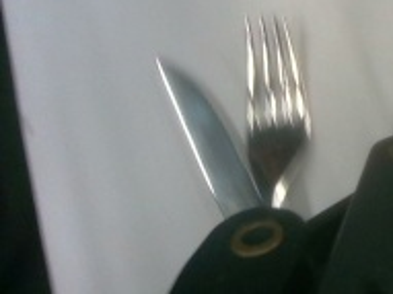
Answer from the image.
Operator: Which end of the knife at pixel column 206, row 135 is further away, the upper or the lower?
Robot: Upper
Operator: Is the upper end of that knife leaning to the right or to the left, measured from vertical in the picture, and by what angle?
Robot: Left by 27°
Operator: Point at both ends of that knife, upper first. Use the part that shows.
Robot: column 165, row 57 and column 246, row 212
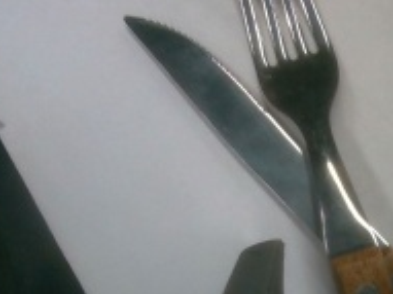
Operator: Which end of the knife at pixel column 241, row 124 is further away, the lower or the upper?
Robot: Upper
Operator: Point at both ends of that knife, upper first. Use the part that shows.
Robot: column 136, row 6 and column 331, row 225
